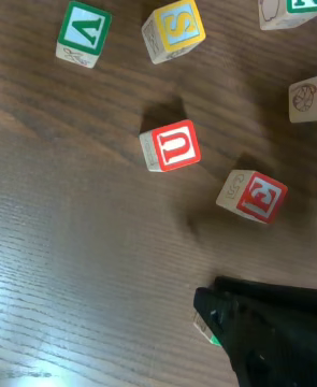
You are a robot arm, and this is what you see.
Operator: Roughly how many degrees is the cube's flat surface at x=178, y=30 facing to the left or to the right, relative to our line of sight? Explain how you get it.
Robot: Normal (right, down, forward): [0.31, 0.10, -0.95]
Result: 21 degrees right.
